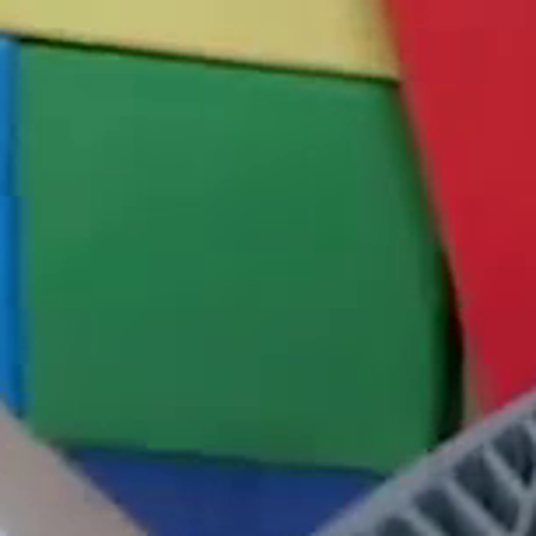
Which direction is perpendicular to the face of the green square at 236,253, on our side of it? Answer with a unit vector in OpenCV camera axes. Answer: [-0.26, 0.41, -0.87]
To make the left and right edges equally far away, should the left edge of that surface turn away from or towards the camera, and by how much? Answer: Turn it 17° towards the camera.
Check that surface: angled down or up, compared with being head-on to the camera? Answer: Down.
